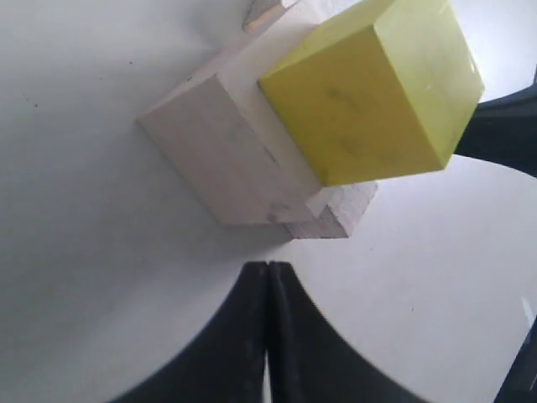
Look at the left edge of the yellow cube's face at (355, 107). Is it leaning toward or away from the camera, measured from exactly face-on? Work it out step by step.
Normal (right, down, forward): [-0.64, 0.49, -0.60]
Result: Away from the camera

